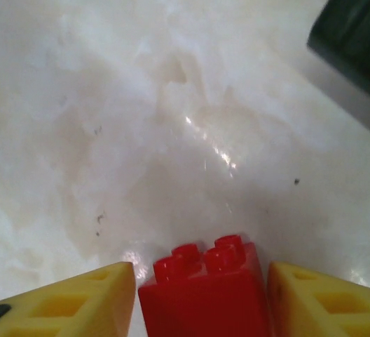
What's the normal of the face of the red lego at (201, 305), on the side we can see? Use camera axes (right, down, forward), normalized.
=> [-0.29, 0.06, -0.96]
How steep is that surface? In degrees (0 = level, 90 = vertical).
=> 6 deg
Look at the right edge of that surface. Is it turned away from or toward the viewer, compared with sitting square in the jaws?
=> Toward
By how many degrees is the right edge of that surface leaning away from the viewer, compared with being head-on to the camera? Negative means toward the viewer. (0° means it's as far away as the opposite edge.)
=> -15
